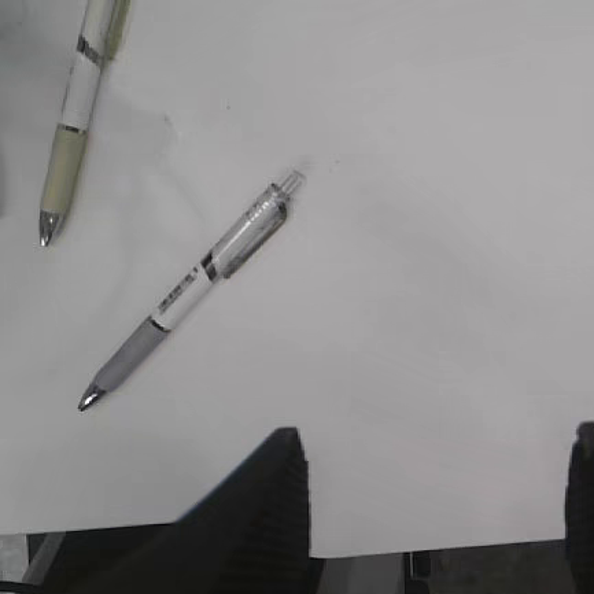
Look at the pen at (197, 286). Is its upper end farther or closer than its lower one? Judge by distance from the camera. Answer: closer
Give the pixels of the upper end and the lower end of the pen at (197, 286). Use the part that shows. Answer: (303, 177) and (77, 407)
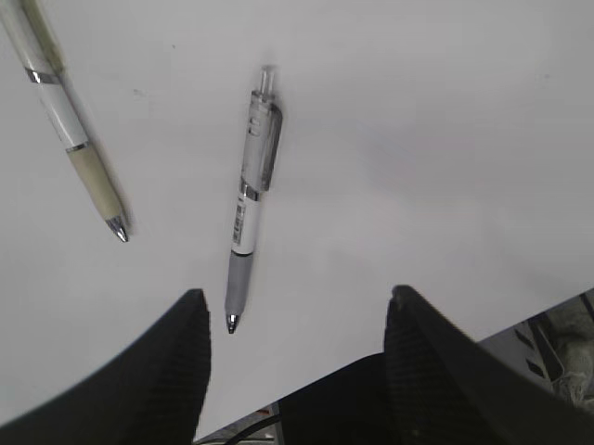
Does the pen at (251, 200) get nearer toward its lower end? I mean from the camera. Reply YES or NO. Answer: NO
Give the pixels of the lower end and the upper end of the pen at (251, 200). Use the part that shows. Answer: (231, 333) and (271, 67)
